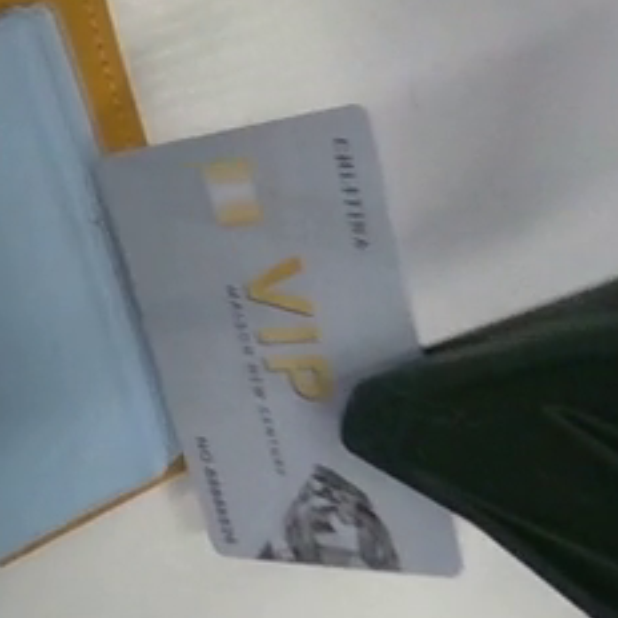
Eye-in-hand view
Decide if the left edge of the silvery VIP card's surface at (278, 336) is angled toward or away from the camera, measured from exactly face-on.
away from the camera
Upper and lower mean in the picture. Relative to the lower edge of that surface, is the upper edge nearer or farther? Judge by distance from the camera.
nearer
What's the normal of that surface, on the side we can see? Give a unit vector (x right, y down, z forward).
(-0.49, 0.33, -0.81)
